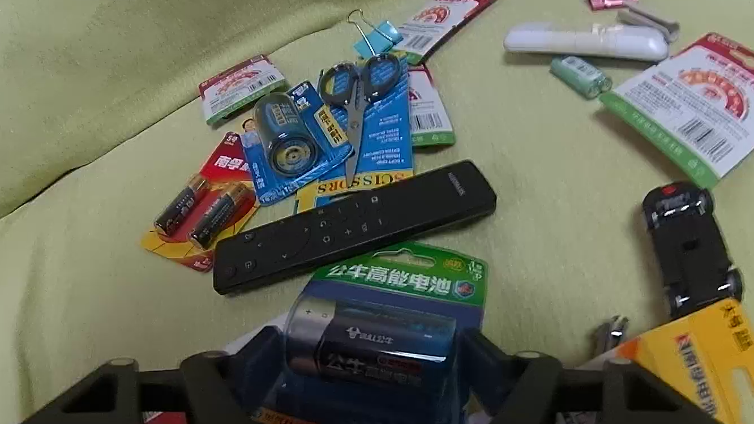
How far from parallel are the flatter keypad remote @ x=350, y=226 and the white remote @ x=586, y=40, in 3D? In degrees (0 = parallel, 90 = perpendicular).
49 degrees

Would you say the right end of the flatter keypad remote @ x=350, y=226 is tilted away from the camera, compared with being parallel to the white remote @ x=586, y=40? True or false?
true

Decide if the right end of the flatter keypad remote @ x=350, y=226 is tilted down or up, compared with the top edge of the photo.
up

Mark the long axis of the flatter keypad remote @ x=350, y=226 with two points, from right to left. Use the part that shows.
x=491, y=181 and x=209, y=273

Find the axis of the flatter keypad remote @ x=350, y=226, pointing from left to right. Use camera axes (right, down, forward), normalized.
[0.95, -0.31, 0.01]

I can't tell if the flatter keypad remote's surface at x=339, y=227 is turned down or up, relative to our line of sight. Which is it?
up

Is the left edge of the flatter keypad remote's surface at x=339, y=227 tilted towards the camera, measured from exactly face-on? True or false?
false

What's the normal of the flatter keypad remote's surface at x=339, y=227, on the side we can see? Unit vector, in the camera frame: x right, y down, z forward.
[-0.21, -0.65, -0.73]

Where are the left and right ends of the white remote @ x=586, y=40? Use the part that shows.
x=503, y=39 and x=668, y=48

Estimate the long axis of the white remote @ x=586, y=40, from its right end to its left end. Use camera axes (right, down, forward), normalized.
[-0.75, -0.18, 0.64]

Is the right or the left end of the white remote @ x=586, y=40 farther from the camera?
left

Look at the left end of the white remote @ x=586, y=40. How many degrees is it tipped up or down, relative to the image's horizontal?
up by 3 degrees

